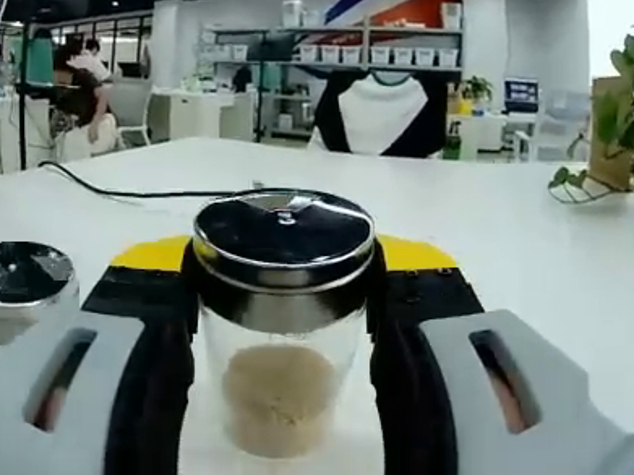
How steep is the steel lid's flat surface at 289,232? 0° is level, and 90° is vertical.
11°
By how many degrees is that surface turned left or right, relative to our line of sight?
5° right
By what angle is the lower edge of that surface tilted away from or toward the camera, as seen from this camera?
54° toward
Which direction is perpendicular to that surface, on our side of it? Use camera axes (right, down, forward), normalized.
[0.09, -0.80, -0.59]
